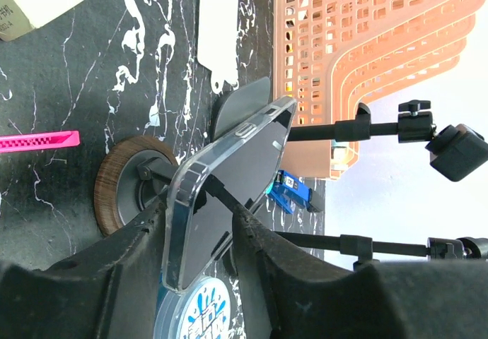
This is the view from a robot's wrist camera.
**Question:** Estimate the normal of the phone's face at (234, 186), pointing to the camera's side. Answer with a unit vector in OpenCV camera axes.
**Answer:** [0.90, 0.35, -0.26]

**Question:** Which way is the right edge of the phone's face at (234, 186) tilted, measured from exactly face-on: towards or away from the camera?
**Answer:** Away from the camera

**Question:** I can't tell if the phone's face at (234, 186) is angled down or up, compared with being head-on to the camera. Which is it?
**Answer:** Down

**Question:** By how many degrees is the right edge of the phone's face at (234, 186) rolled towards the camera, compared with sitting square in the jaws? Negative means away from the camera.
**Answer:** -59

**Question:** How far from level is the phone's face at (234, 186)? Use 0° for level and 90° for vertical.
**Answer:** 22 degrees

